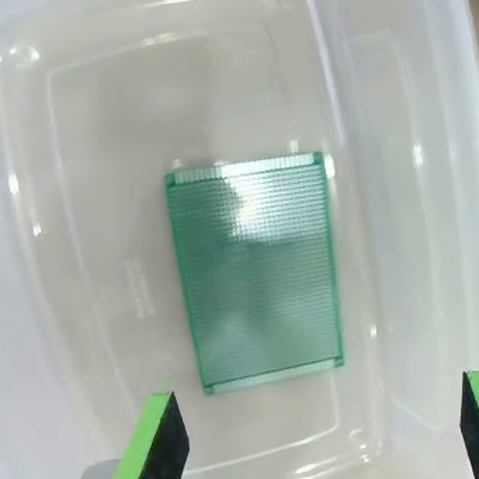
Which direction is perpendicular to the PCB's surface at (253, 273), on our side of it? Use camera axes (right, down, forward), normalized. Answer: x=0.12, y=0.18, z=-0.98
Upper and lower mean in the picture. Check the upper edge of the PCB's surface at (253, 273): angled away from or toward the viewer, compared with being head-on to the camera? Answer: toward the viewer
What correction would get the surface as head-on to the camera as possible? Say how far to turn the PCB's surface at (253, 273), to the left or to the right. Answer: turn it to the left by 9°
